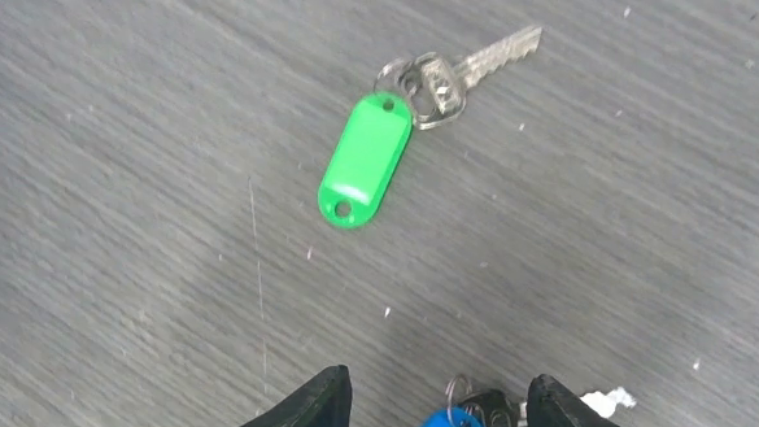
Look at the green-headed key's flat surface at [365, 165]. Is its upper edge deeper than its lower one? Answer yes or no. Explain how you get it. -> Normal (right, down, forward): [-0.19, -0.18, -0.96]
Result: yes
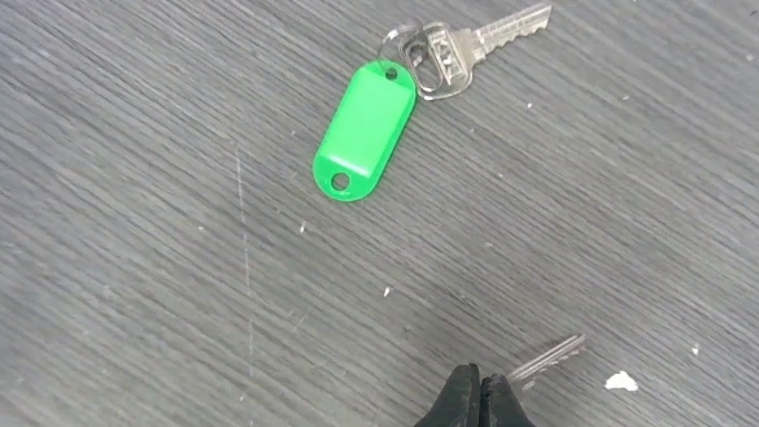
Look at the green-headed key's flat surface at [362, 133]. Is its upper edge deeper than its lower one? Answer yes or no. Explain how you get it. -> Normal (right, down, forward): [-0.15, -0.18, -0.97]
Result: yes
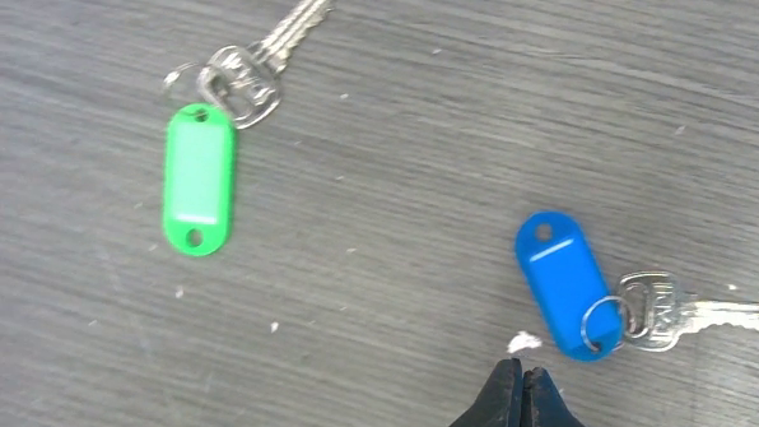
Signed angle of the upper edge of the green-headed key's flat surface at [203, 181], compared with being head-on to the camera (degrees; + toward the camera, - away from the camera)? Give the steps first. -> Normal (right, down, forward): [-0.29, -0.07, -0.96]
Result: -7
